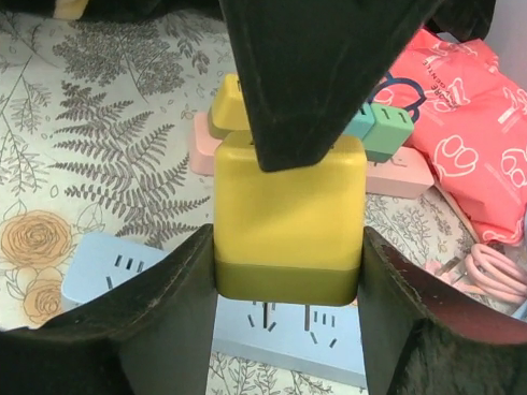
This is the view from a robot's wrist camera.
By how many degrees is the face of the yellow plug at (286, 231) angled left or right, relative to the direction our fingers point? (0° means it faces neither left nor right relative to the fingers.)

Left by 1°

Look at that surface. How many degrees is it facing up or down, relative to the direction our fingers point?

Up by 35°

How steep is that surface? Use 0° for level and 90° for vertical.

59°

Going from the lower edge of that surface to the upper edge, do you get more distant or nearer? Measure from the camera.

Nearer

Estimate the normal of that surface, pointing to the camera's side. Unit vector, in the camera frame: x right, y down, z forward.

x=-0.08, y=0.30, z=-0.95

